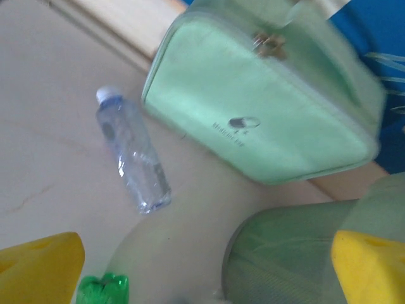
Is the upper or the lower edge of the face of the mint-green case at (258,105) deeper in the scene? Lower.
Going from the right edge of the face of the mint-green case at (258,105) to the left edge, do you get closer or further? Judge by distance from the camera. Further.
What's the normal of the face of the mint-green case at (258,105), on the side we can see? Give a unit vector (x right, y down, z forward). x=-0.40, y=0.83, z=-0.39
